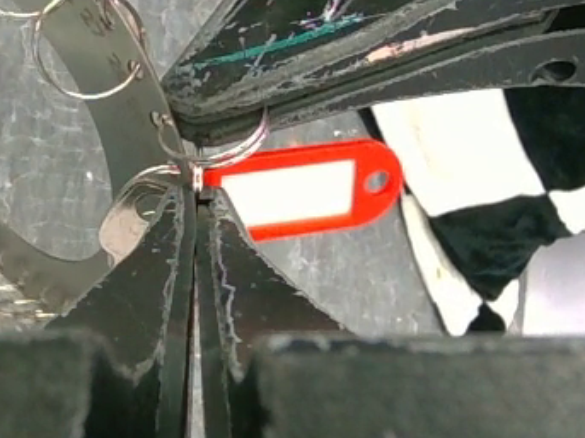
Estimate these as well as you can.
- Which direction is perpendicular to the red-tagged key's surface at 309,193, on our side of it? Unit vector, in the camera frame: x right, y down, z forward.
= x=0.31, y=0.54, z=-0.78
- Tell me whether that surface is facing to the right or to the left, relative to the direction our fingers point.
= Right.
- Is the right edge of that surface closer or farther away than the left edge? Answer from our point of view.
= Farther away.
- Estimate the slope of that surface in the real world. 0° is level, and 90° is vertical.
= 44°.
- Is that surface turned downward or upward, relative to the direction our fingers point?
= Up.
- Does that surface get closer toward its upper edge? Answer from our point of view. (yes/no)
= Yes.
